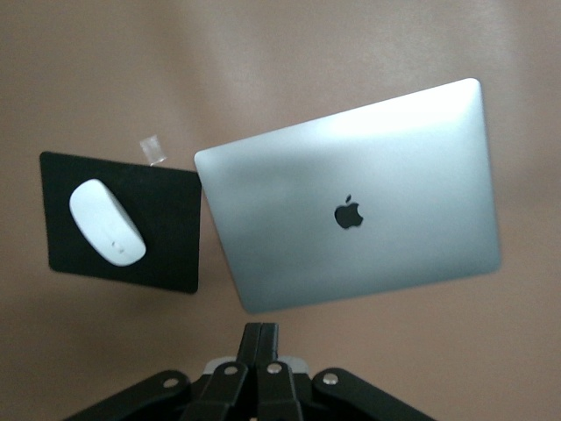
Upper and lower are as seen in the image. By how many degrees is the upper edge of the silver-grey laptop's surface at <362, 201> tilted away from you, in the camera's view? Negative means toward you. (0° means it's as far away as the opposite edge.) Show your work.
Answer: Normal (right, down, forward): [-0.12, 0.27, -0.95]
Result: -14
